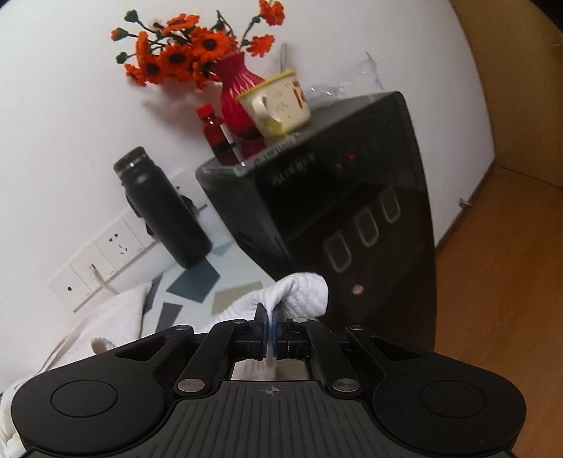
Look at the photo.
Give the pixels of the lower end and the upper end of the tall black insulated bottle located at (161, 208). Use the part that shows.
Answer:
(200, 260) and (124, 155)
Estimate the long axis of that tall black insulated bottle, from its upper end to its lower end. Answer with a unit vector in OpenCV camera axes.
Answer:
[0.45, 0.78, 0.44]
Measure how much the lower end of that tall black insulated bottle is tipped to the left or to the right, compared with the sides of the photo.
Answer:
To the right by 36°
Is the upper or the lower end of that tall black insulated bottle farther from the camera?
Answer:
The lower end
